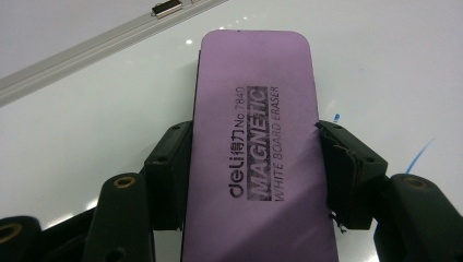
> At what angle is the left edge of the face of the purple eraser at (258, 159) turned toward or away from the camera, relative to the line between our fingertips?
Toward by 1°
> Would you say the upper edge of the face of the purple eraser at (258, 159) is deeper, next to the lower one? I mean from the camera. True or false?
True
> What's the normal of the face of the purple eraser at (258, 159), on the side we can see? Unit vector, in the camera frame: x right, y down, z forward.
[0.02, -0.38, -0.93]
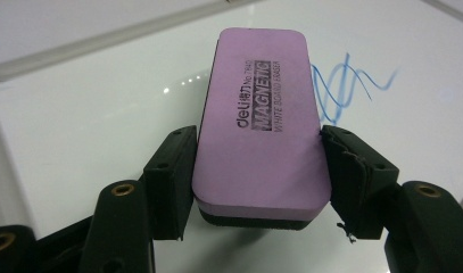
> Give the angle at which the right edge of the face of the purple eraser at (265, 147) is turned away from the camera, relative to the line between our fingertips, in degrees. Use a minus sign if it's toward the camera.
3
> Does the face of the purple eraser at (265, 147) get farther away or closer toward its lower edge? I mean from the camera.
Closer
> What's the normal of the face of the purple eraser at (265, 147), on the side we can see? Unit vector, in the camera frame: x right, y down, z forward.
[0.03, -0.53, -0.85]
